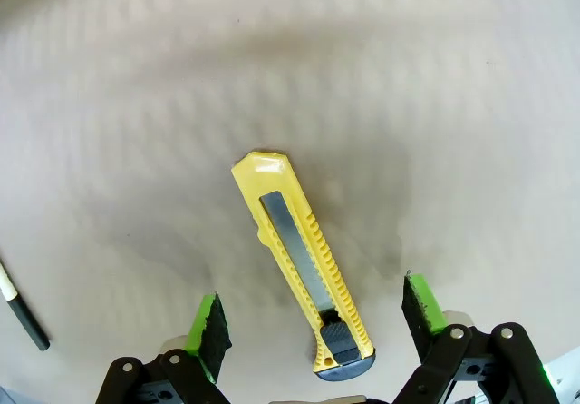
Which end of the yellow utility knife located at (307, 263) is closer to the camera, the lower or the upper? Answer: Upper
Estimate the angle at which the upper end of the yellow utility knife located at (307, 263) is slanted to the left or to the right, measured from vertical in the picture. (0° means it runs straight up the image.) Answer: Left by 25 degrees
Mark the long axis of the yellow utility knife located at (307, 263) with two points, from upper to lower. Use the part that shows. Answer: (255, 150) and (359, 374)
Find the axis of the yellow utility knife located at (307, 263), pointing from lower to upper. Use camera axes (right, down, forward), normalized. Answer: [-0.38, -0.86, -0.35]
